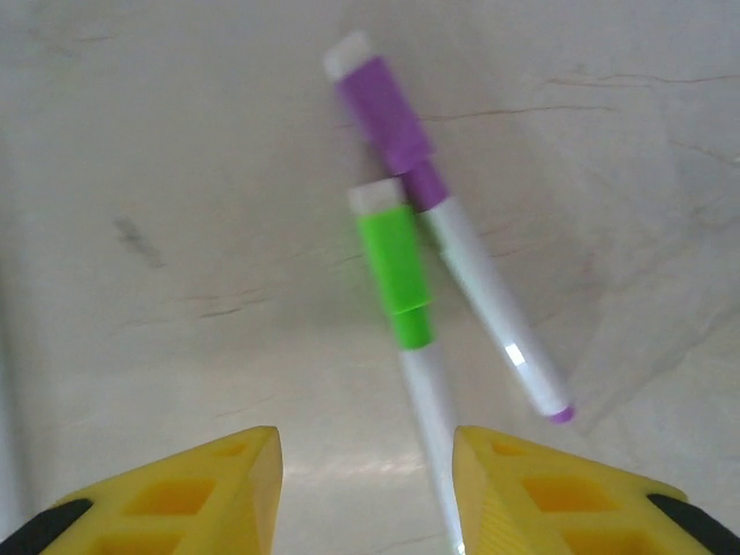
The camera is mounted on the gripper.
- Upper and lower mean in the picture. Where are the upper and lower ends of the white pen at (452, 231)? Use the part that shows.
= (341, 41) and (563, 423)
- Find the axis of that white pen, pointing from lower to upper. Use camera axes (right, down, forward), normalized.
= (-0.53, -0.78, -0.32)
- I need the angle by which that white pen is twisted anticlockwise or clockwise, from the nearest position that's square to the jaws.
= Anticlockwise by 32 degrees.
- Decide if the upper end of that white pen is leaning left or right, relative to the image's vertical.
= Left.
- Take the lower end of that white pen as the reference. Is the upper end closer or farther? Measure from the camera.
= Closer.
